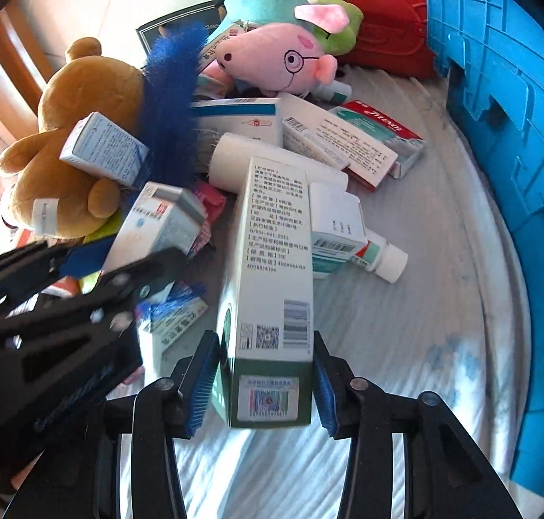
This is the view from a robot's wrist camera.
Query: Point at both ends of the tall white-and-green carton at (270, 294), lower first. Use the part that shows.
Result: (263, 430) and (275, 157)
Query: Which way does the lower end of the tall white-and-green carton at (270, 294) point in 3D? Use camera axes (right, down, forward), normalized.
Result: (-0.03, 0.89, -0.45)
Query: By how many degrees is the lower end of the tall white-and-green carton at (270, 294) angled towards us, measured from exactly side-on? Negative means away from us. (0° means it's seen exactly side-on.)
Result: 26
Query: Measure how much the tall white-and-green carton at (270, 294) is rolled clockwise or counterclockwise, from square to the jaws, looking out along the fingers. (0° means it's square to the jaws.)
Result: 4 degrees clockwise
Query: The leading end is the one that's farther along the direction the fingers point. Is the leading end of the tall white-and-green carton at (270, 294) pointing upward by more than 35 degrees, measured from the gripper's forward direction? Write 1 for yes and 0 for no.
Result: 1
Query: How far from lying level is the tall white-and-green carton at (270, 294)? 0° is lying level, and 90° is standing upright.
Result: 2 degrees
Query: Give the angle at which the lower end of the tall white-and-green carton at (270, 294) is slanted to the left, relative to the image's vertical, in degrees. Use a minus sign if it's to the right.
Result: 2
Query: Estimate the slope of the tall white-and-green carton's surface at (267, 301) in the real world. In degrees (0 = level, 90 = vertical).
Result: 23 degrees
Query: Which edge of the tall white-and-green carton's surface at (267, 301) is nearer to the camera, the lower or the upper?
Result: the lower edge
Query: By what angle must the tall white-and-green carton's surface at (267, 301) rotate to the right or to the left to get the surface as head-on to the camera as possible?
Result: turn it 16 degrees to the left
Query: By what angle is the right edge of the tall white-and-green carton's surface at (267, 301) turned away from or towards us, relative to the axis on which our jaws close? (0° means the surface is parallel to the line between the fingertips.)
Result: 14 degrees away from us
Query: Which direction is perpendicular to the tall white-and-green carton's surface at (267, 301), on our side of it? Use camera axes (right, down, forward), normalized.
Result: (0.27, -0.42, -0.87)
